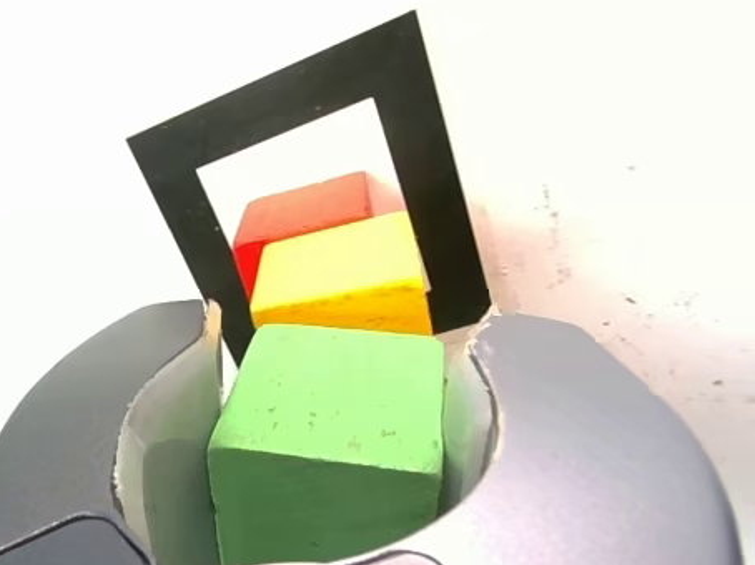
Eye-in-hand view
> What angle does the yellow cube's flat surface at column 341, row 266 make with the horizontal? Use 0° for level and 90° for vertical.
84 deg
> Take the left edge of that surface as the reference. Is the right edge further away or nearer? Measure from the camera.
nearer
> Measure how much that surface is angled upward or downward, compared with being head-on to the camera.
up by 60 deg
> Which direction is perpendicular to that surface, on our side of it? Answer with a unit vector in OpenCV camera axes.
x=-0.18, y=-0.84, z=-0.51
